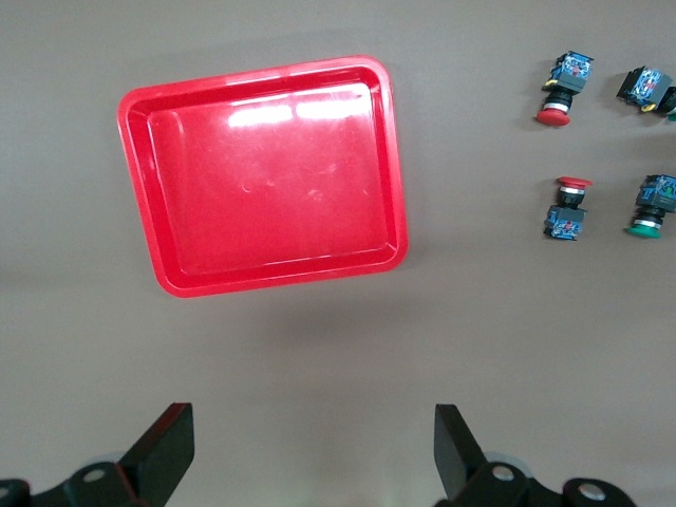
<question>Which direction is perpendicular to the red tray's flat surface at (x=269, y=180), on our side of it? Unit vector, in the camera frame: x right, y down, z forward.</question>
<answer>x=0.00, y=0.21, z=-0.98</answer>
